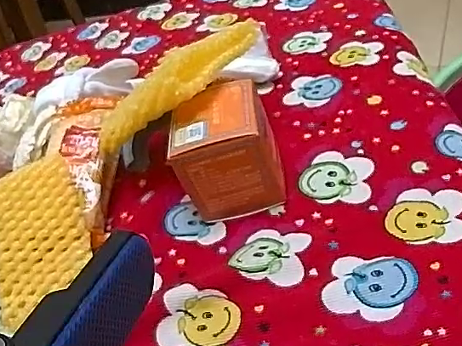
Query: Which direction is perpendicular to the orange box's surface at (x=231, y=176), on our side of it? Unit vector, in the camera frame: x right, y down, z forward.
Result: x=0.04, y=0.67, z=-0.74
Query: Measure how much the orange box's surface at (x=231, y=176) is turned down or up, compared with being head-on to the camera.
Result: 43° down
